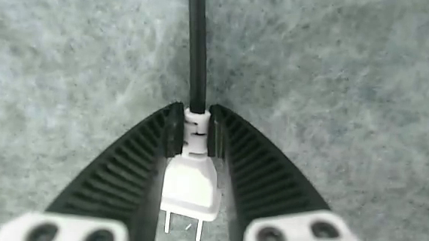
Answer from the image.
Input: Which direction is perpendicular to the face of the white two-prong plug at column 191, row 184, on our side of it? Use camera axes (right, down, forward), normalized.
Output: (-0.10, 0.36, -0.93)
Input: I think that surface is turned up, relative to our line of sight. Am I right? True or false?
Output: false
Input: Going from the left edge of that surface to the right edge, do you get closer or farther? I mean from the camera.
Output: closer
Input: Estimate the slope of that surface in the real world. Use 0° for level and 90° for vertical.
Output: 6 degrees
